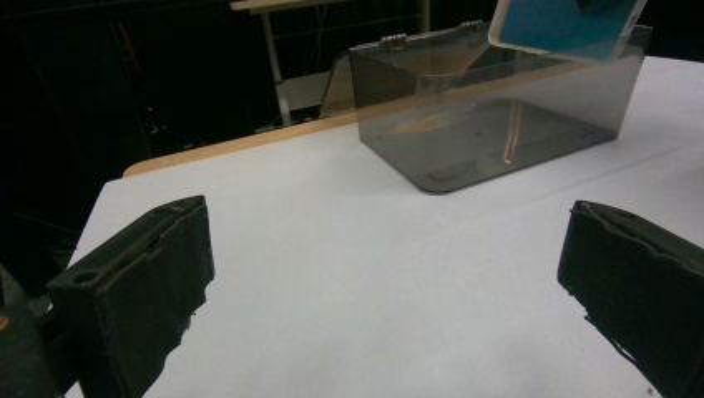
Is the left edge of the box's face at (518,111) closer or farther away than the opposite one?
closer

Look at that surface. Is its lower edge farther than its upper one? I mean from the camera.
yep

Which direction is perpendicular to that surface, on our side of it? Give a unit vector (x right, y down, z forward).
x=0.36, y=0.48, z=-0.80

